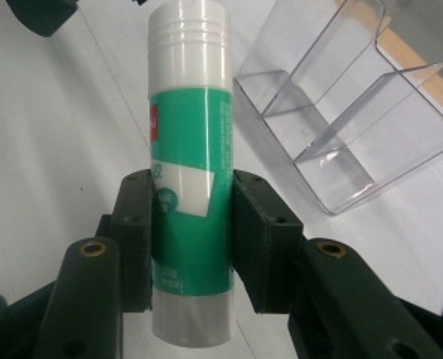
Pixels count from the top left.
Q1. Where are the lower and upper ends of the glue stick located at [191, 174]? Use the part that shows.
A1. [199, 346] and [183, 0]

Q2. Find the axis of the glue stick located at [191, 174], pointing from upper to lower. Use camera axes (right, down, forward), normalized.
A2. [0.05, 1.00, -0.02]

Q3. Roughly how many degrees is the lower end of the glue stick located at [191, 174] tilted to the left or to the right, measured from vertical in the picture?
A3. to the right by 3°

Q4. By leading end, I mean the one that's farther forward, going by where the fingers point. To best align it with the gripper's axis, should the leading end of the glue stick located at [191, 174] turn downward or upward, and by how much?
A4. turn it downward by 70°

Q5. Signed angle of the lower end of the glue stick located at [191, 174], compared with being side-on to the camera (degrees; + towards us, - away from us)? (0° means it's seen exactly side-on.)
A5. 3

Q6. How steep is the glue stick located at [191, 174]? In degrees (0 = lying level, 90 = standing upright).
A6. 27°

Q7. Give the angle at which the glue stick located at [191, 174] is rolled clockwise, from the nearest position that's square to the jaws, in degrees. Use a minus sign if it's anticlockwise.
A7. -3

